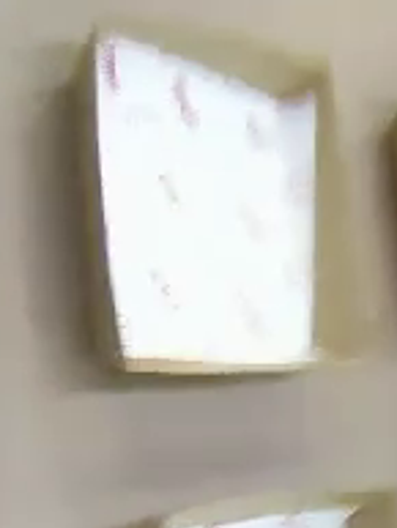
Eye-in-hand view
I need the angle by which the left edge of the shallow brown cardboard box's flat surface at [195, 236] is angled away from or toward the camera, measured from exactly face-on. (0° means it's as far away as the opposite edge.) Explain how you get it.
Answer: Normal (right, down, forward): [0.60, -0.31, -0.74]
Result: 40 deg toward the camera.
